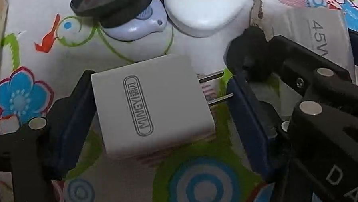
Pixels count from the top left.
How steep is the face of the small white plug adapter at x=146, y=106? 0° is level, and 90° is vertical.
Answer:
5 degrees
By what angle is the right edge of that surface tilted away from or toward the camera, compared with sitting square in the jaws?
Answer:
toward by 3 degrees
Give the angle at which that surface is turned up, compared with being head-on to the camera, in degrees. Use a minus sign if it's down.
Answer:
11
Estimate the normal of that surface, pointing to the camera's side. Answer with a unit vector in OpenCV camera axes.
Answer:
[0.02, -0.22, -0.98]
